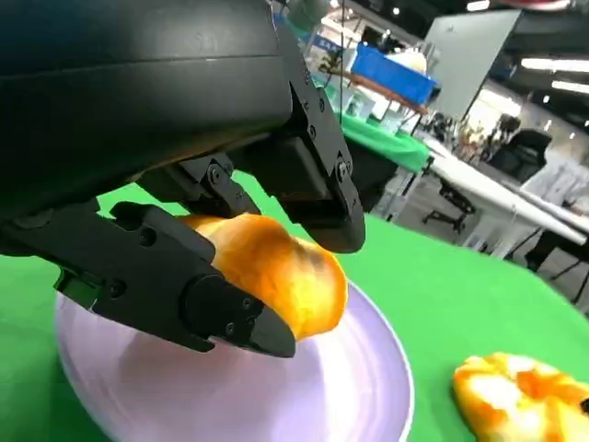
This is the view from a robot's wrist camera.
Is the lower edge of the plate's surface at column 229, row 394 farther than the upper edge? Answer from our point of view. No.
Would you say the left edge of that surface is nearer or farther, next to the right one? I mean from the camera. Nearer.
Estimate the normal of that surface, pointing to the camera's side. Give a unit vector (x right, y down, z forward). (0.40, -0.84, -0.37)
